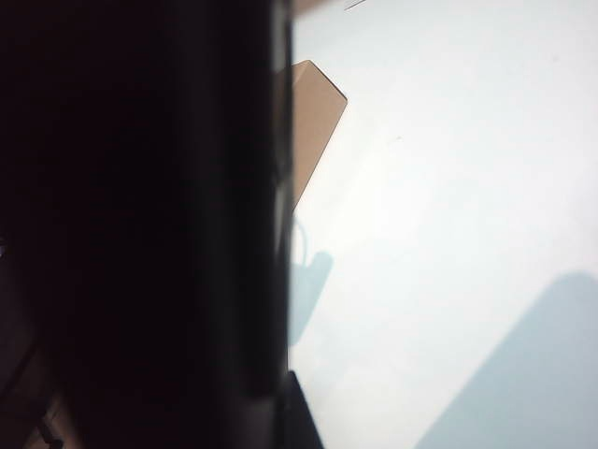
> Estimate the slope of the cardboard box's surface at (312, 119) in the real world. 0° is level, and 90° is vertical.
88°.
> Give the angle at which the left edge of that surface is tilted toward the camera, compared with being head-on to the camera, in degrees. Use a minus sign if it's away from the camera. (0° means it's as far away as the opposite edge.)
41
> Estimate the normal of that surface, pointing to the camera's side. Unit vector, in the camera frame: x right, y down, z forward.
x=0.63, y=0.08, z=-0.78
